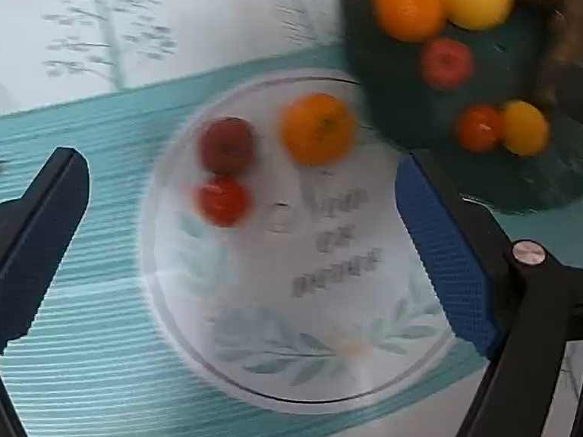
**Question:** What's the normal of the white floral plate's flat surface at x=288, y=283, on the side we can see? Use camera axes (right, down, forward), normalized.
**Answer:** (0.13, -0.15, -0.98)

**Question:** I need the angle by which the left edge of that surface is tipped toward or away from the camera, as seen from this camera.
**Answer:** Toward by 7°

